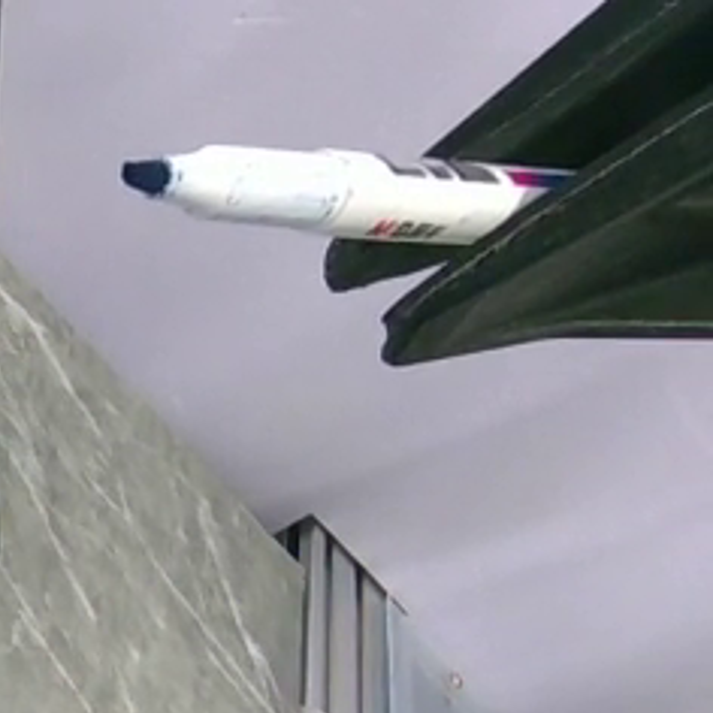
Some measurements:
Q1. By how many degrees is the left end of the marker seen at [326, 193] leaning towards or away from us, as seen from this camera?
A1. 55 deg towards

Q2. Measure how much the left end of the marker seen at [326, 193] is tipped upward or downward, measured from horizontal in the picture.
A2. 5 deg up

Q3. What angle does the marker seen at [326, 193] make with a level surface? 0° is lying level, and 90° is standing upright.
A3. 13 deg

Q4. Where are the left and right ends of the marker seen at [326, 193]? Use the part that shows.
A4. [120, 175] and [556, 213]

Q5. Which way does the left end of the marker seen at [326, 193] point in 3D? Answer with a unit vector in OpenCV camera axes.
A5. x=-0.56, y=-0.03, z=-0.83

